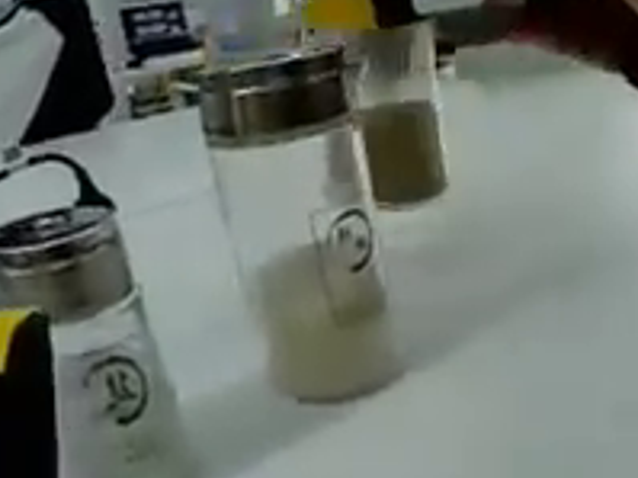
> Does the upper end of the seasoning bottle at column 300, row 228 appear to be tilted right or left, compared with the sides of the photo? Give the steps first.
Ends: upper column 265, row 55; lower column 343, row 399
Result: Left.
